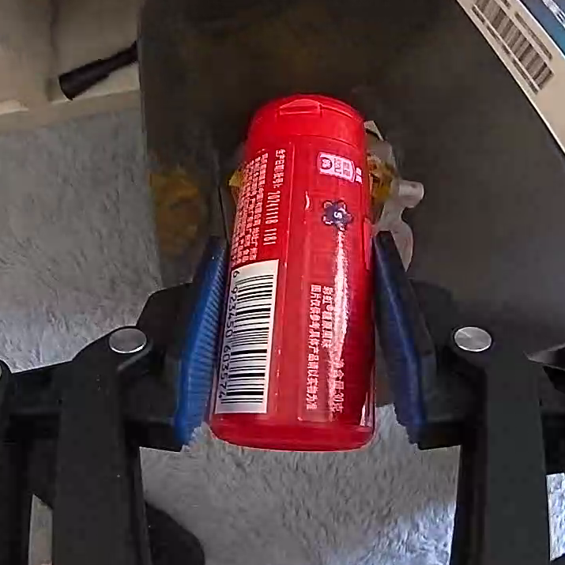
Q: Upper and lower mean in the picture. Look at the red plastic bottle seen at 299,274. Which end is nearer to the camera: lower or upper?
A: Lower
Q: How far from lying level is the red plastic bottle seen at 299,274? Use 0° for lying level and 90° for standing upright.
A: 31 degrees
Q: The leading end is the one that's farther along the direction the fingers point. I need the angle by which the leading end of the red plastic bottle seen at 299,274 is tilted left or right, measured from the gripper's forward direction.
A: 4 degrees right
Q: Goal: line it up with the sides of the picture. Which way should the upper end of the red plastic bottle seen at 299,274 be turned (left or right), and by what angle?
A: Turn it 4 degrees left
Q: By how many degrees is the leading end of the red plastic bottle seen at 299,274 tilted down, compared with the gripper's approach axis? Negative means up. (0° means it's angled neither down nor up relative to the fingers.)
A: -30
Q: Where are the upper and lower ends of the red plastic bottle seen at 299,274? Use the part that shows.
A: 311,95 and 287,450
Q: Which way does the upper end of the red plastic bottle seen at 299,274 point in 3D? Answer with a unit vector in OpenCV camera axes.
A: x=0.08, y=-0.90, z=0.44
